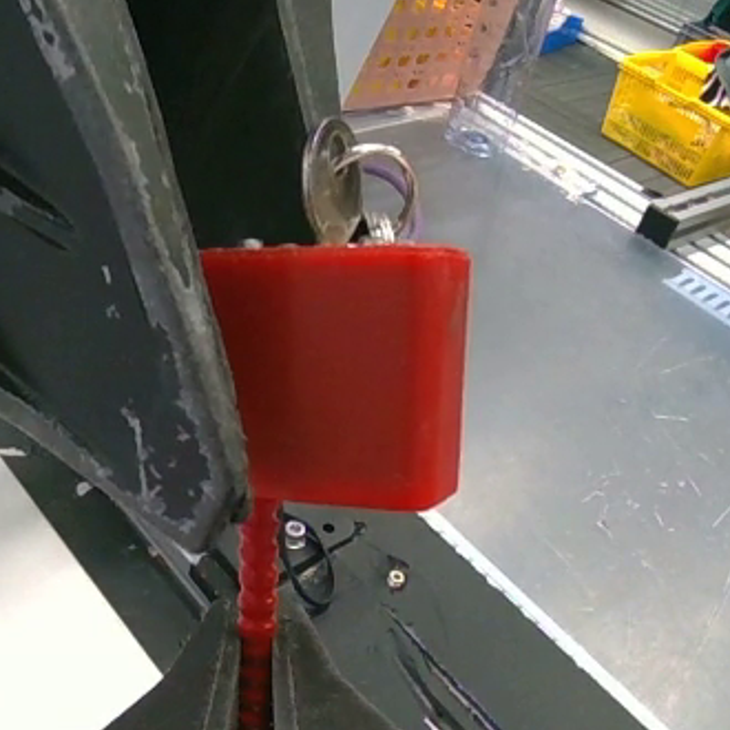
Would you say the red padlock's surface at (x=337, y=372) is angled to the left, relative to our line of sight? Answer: yep
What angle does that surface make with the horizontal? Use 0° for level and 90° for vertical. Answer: 63°
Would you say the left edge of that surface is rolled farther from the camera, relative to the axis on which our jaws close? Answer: yep
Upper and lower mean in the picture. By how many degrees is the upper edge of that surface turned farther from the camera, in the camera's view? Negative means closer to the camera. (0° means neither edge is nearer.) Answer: -5
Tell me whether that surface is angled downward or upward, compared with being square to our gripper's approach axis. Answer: up
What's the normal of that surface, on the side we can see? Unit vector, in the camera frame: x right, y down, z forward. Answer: (-0.27, 0.08, -0.96)
